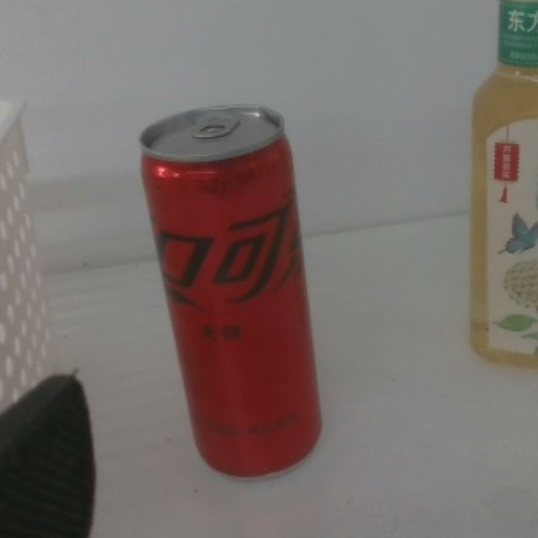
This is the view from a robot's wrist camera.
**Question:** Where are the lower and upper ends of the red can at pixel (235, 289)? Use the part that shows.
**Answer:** (264, 476) and (207, 108)

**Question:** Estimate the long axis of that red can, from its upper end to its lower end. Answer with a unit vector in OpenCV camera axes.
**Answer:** [0.11, 0.83, 0.55]

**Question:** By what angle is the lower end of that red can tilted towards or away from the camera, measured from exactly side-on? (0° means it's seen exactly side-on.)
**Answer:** 36 degrees away from the camera

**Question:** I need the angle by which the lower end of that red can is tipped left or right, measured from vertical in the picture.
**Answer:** 9 degrees right

